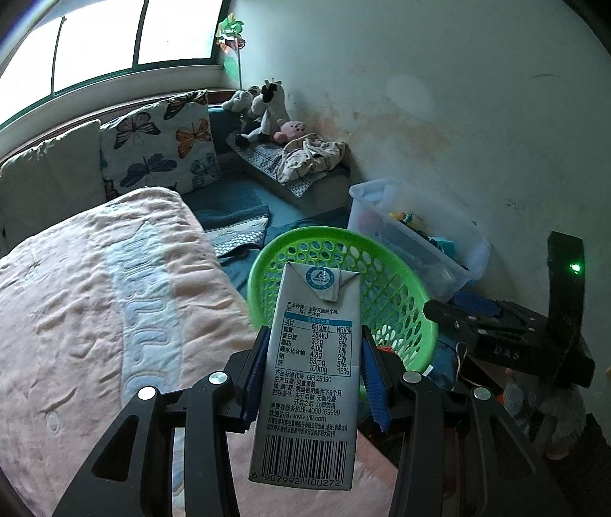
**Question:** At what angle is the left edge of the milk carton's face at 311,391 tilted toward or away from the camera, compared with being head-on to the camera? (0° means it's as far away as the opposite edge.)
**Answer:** 5 deg toward the camera.

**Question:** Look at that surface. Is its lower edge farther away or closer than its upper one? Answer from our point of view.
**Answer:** Closer.

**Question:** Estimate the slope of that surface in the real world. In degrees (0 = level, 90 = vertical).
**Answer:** 10 deg.

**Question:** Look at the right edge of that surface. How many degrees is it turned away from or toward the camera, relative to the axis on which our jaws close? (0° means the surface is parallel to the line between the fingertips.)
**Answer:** 4 deg away from the camera.

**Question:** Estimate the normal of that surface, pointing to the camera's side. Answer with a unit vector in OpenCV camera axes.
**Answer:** x=0.06, y=-0.63, z=-0.78

